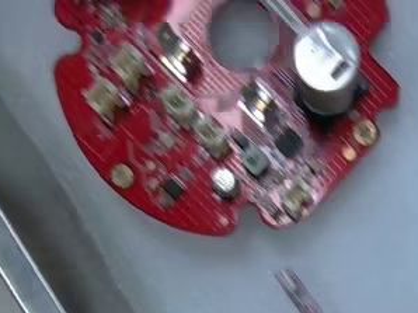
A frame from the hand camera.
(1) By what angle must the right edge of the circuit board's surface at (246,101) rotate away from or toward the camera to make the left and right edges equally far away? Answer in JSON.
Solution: {"turn": "away", "degrees": 6}
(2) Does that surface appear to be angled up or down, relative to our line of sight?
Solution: Up.
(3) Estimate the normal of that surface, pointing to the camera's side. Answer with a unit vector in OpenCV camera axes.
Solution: (-0.17, -0.29, -0.94)
